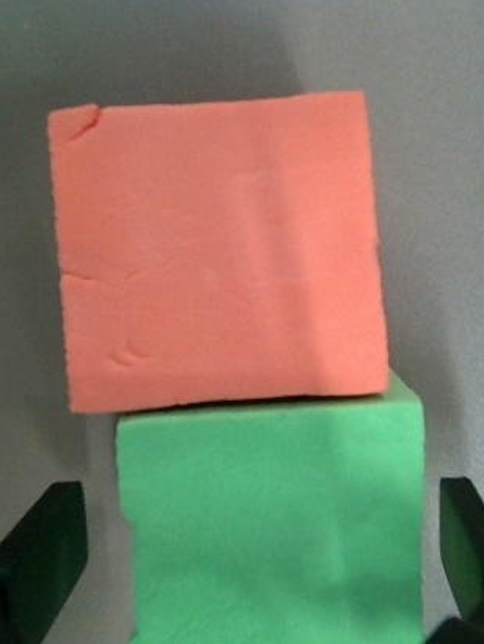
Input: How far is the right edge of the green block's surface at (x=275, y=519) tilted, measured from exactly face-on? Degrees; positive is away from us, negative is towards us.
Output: -2
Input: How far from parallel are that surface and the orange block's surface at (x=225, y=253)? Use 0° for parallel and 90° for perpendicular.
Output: 2°
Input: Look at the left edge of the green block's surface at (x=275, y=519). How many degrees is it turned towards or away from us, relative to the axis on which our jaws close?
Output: 0°
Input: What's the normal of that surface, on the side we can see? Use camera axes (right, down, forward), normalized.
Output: x=-0.09, y=0.06, z=-0.99
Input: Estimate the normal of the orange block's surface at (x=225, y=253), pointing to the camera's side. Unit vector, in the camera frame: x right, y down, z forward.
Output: x=-0.07, y=0.04, z=-1.00
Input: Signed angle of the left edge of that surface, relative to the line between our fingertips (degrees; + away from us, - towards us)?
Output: -1
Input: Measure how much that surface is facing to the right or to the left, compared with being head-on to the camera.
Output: left by 6°
